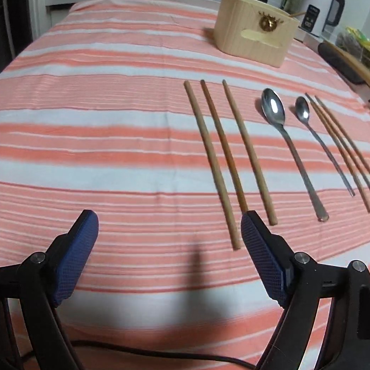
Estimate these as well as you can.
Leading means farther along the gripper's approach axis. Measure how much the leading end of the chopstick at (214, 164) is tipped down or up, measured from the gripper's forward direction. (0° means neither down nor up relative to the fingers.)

Up by 36 degrees

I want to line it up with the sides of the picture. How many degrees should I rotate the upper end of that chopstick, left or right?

Turn it right by 17 degrees

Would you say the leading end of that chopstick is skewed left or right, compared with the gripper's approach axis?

Left

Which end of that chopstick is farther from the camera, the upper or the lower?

Upper

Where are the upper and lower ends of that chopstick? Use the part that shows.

(186, 80) and (238, 249)

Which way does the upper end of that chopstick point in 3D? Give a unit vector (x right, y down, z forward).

x=-0.17, y=-0.85, z=0.50

